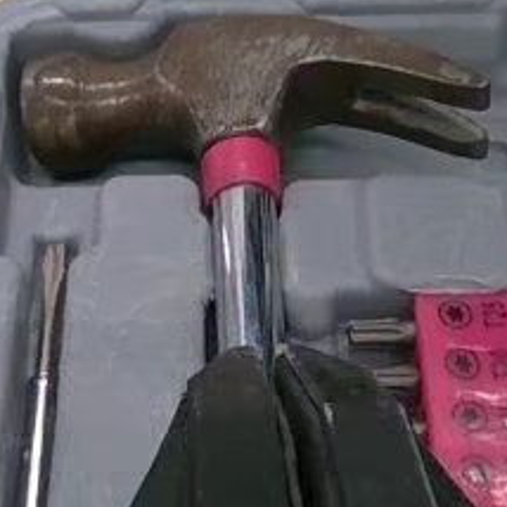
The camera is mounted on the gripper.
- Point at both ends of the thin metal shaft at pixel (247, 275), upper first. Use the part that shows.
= (241, 185) and (252, 364)
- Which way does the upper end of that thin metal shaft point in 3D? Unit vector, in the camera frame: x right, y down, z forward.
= x=-0.05, y=-0.79, z=0.61
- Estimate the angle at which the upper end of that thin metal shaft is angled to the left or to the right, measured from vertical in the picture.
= left by 3°
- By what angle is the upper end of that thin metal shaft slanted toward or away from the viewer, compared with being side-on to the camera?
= away by 37°
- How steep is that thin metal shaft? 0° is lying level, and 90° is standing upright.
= 1°
